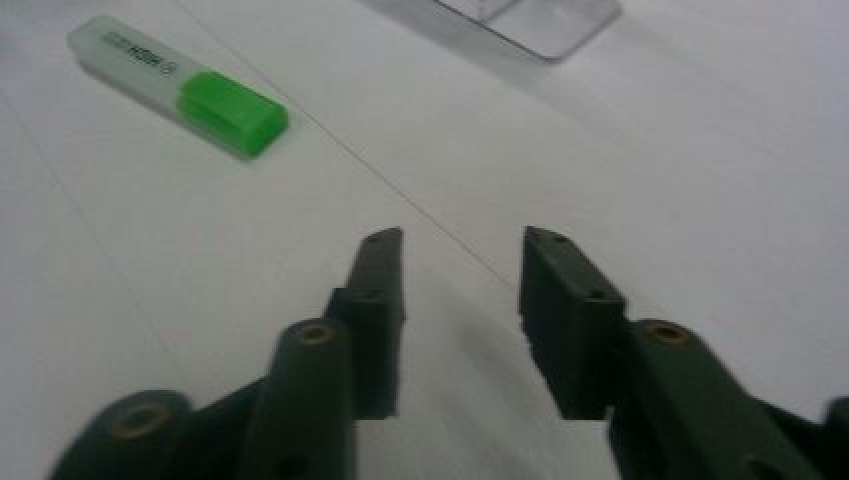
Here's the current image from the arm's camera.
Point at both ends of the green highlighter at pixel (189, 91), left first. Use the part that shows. (71, 29) and (281, 139)
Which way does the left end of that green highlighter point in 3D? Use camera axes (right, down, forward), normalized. (-0.83, -0.46, 0.32)
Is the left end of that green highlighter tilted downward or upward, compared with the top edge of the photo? up
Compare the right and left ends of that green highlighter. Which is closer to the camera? right
